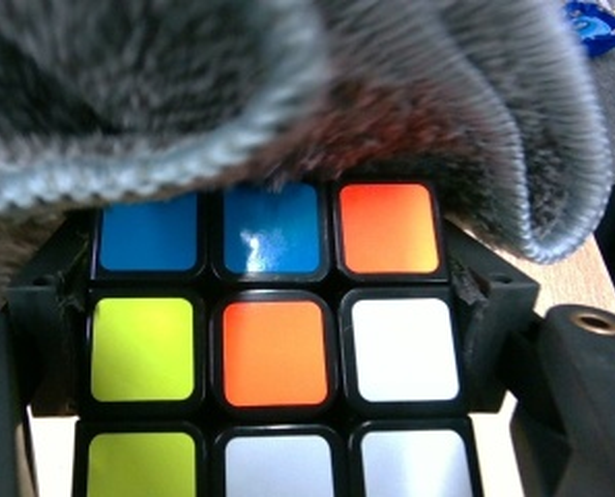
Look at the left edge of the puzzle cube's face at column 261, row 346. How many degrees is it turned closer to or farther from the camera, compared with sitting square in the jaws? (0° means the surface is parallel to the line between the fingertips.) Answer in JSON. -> {"direction": "none", "degrees": 0}
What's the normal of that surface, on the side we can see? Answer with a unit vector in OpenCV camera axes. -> [0.18, -0.27, -0.95]
